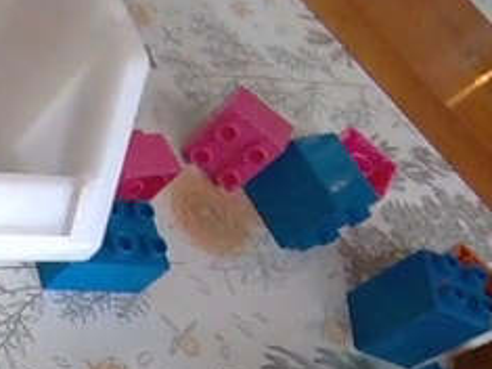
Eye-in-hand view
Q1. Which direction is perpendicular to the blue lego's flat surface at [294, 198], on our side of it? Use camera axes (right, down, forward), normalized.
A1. (-0.53, 0.11, -0.84)

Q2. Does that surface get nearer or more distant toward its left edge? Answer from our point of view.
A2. More distant.

